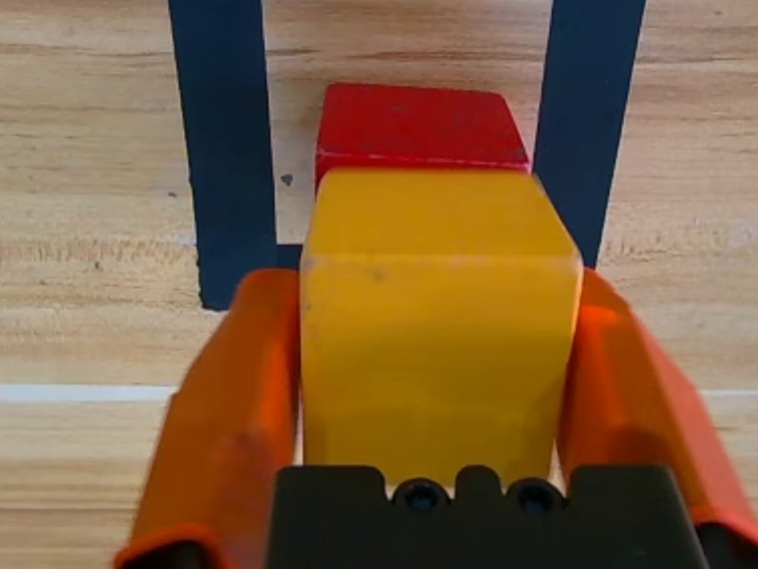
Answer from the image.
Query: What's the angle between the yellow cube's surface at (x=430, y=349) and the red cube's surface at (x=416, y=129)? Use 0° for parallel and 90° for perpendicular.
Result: 86 degrees
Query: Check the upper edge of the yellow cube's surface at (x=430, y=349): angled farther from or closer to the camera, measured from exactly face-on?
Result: closer
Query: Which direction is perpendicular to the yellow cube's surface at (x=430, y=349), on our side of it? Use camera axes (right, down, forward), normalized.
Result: [0.03, 0.45, -0.89]
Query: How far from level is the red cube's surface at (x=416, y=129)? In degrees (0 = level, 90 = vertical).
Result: 87 degrees
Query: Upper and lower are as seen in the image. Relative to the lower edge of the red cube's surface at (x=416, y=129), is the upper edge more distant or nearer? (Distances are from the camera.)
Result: more distant
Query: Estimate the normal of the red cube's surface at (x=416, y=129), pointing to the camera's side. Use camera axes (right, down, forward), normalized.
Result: [0.06, -0.86, -0.51]
